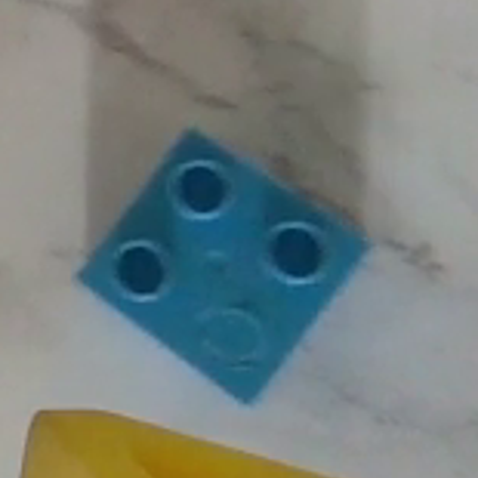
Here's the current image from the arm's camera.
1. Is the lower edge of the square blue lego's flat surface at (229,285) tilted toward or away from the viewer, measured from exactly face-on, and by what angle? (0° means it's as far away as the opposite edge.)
toward the viewer by 3 deg
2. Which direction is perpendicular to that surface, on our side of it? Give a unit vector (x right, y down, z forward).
[0.02, -0.09, -1.00]
